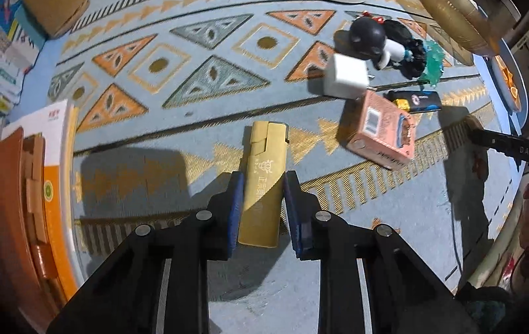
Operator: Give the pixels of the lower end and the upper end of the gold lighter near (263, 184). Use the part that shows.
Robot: (255, 246) and (270, 121)
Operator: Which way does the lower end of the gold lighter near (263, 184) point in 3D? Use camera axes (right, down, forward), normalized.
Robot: (-0.11, 0.97, -0.20)
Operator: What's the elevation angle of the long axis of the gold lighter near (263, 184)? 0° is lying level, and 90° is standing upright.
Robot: 3 degrees
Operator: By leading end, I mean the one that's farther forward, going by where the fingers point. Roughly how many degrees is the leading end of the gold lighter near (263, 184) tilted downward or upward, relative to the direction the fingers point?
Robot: 51 degrees upward
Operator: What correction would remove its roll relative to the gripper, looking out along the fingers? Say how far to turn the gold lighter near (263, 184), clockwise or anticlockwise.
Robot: turn it 8 degrees anticlockwise
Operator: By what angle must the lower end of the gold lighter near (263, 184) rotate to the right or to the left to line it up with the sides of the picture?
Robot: turn it 7 degrees to the right
